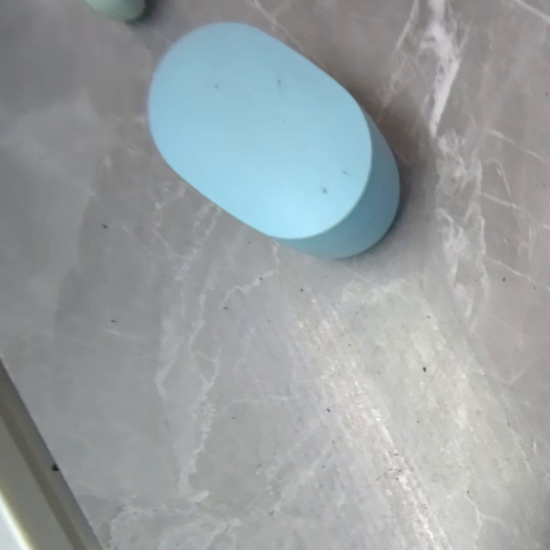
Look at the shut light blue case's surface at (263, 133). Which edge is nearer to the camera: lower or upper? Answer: Lower
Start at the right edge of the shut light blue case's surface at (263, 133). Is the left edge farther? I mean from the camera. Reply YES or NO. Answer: YES
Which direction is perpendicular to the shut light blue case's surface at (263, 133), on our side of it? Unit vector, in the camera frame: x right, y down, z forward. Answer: [-0.54, -0.19, -0.82]
